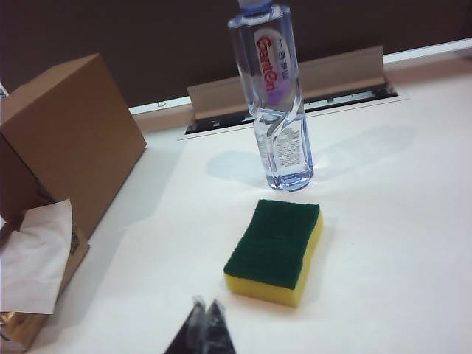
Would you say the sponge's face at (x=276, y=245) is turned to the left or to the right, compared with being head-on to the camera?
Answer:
to the left
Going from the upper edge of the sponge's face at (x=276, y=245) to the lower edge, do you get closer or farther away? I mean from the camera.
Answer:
closer
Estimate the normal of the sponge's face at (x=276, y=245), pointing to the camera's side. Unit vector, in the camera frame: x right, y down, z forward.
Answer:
(-0.24, -0.78, -0.58)
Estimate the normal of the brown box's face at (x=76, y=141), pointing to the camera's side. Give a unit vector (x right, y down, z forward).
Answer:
(0.95, -0.15, -0.26)
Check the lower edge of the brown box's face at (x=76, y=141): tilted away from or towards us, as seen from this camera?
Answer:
towards us
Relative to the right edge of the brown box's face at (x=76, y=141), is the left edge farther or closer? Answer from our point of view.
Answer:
closer
